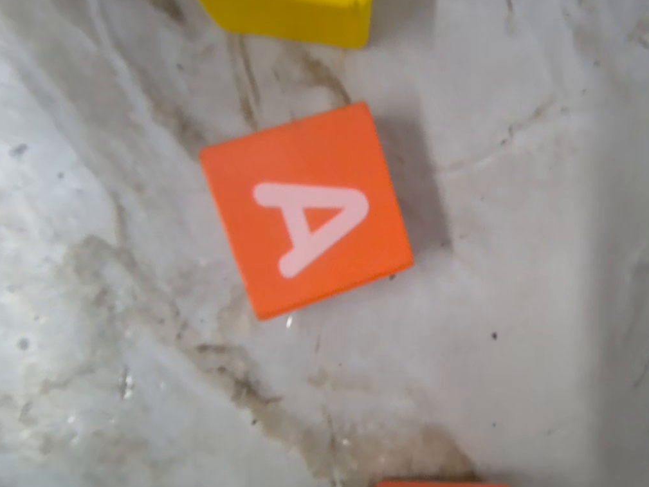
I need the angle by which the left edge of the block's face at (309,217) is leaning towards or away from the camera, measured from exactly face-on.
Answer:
Away by 5 deg
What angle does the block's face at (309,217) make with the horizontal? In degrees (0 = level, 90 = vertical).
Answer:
1 deg
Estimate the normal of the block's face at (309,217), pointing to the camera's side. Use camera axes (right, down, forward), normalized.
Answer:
[-0.06, 0.03, -1.00]
